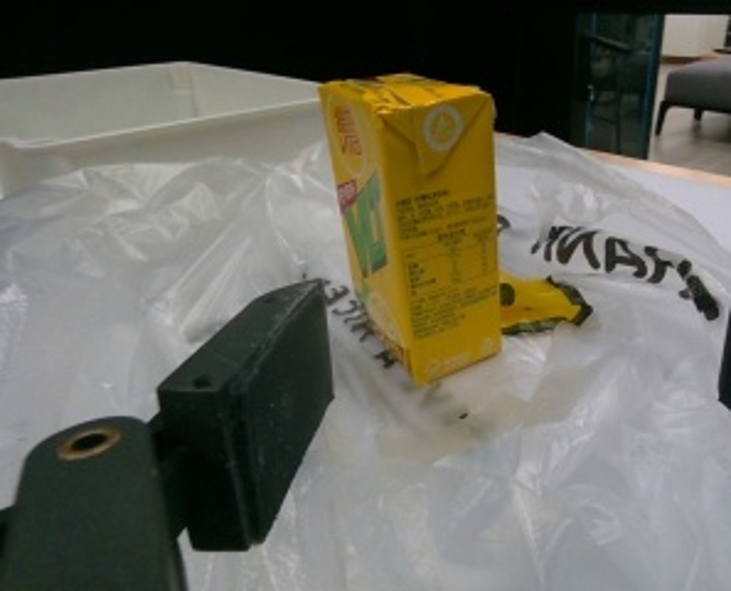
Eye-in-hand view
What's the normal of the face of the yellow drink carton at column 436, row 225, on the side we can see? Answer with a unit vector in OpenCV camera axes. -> x=0.31, y=0.40, z=-0.86
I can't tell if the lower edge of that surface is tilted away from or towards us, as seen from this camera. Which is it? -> Away from us.
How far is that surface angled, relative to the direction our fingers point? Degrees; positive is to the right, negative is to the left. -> 31
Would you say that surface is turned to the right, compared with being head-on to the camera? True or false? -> True.
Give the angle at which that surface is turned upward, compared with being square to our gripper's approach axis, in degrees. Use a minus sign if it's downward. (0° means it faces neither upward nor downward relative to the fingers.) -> -10
